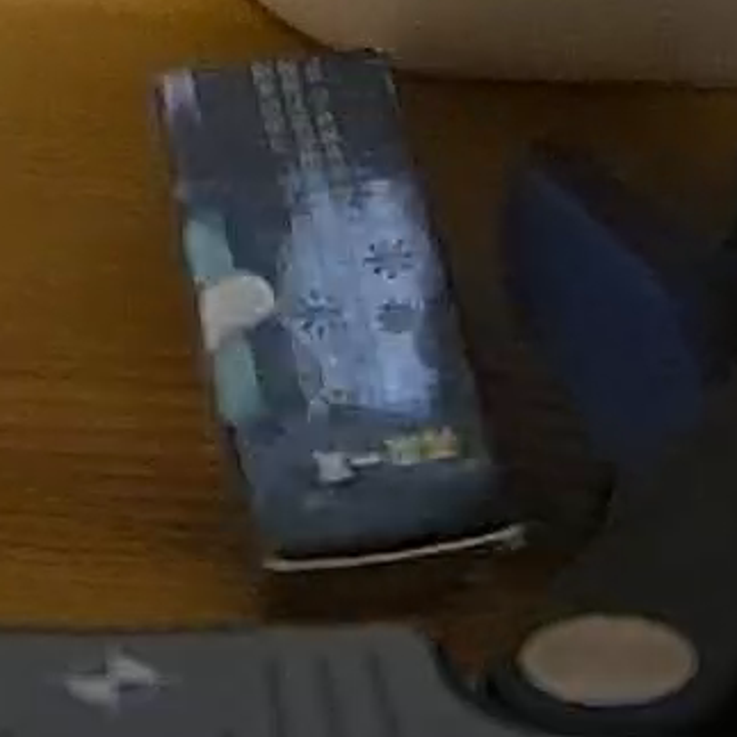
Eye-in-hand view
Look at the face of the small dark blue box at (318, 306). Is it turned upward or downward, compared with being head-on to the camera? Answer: up
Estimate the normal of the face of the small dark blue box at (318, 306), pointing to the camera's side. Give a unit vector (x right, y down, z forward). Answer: [-0.01, -0.32, -0.95]
